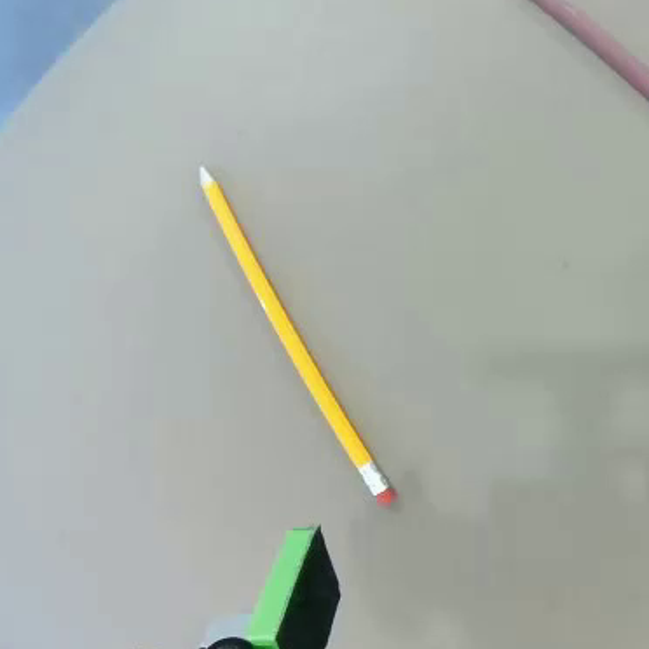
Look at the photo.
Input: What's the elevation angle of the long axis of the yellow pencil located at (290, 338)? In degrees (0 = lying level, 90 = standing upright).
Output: 0 degrees.
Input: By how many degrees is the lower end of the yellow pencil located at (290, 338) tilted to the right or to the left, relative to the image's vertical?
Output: Right by 29 degrees.
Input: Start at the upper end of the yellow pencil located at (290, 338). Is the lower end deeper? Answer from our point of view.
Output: Nope.
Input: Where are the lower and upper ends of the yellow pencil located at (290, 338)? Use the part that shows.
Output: (388, 503) and (201, 168)
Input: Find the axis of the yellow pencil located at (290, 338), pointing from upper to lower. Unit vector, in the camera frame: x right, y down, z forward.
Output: (0.48, 0.81, -0.34)
